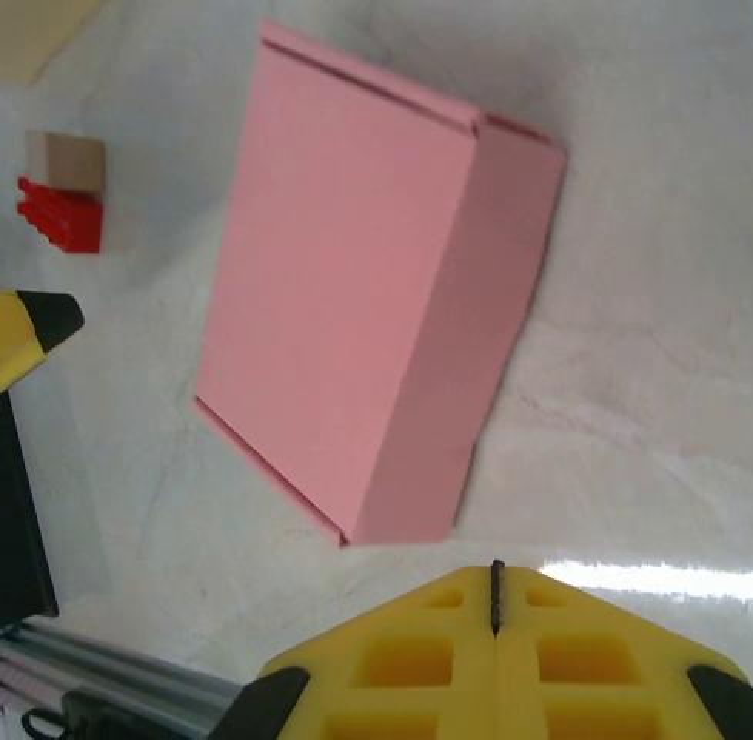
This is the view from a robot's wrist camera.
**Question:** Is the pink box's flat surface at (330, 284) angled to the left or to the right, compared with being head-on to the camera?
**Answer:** left

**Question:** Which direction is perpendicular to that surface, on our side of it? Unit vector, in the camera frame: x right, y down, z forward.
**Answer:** [-0.69, 0.14, -0.71]

